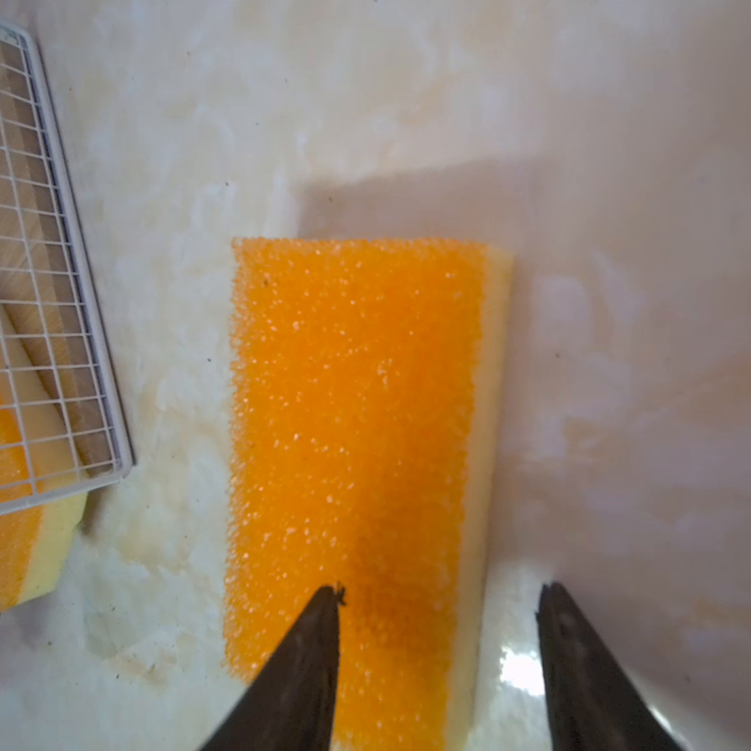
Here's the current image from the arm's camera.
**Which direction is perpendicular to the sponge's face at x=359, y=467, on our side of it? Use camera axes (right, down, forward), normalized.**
[-0.58, 0.10, -0.81]

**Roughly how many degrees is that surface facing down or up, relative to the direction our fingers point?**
up by 22°

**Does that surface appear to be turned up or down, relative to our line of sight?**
down

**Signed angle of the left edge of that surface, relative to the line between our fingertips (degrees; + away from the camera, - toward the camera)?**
28

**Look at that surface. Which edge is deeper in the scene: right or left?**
left

